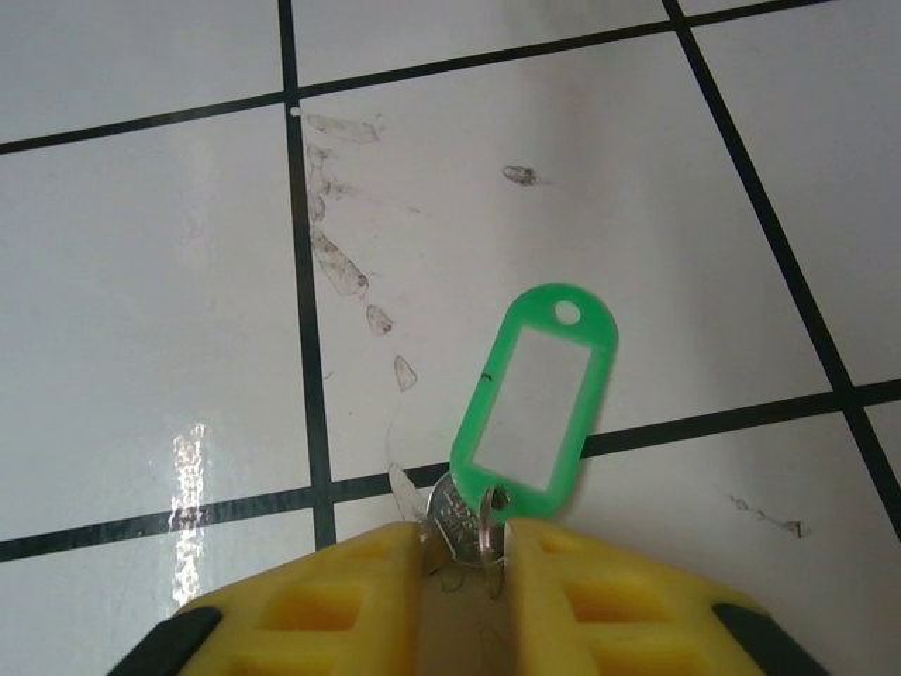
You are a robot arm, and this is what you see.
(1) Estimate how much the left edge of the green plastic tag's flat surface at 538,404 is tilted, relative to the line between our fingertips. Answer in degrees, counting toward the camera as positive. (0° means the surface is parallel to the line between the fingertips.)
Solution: -3
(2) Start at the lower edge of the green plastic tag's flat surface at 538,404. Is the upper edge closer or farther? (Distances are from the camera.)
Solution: farther
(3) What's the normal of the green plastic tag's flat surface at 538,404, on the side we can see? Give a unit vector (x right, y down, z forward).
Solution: x=-0.07, y=-0.38, z=-0.92
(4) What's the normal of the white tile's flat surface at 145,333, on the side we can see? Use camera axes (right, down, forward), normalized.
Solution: x=-0.07, y=-0.37, z=-0.93
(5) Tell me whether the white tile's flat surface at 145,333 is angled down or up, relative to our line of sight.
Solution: up
